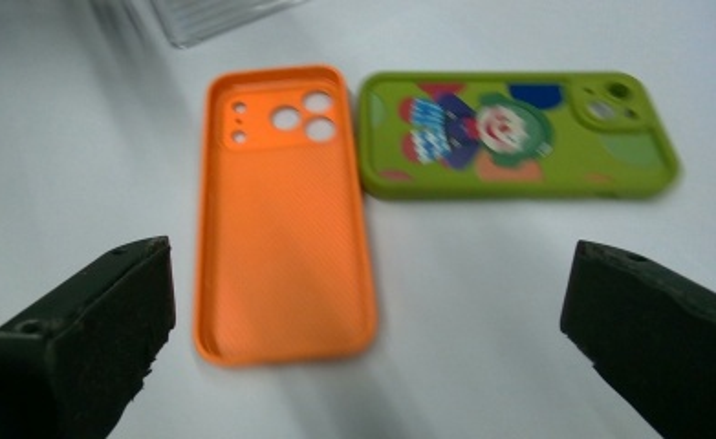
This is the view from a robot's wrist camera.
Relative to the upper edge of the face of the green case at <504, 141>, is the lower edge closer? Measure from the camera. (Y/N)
Y

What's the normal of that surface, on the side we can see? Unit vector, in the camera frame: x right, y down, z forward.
x=0.02, y=-0.45, z=-0.89

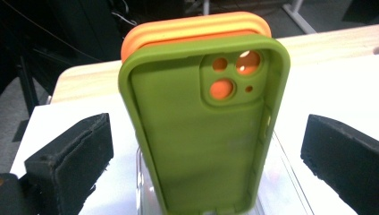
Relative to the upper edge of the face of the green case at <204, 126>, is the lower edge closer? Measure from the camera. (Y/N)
N

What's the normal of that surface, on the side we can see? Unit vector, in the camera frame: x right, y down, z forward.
x=0.12, y=0.57, z=-0.82

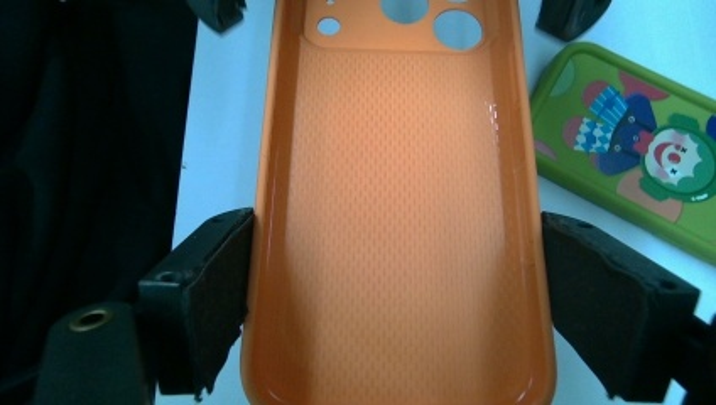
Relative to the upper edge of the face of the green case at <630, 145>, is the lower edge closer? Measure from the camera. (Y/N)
Y

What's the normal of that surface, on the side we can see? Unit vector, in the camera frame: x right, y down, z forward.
x=-0.02, y=-0.23, z=-0.97

